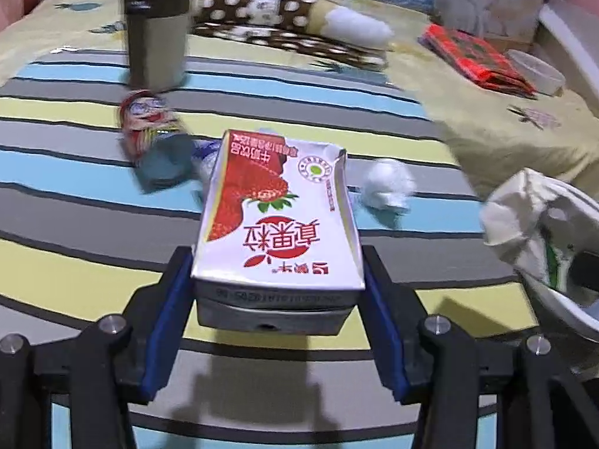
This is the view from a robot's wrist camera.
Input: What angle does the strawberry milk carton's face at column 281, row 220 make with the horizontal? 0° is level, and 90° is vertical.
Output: 4°
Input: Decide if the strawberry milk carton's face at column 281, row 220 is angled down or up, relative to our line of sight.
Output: up
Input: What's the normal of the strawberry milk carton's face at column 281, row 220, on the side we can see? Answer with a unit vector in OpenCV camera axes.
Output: (0.13, -0.65, -0.75)
